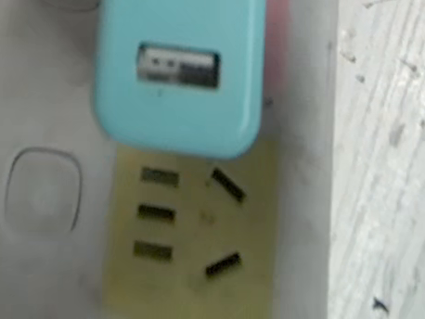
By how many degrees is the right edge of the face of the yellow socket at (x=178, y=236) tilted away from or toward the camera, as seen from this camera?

0°

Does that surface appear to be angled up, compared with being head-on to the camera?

No

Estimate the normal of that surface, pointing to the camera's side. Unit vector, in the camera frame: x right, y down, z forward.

x=0.05, y=0.28, z=-0.96

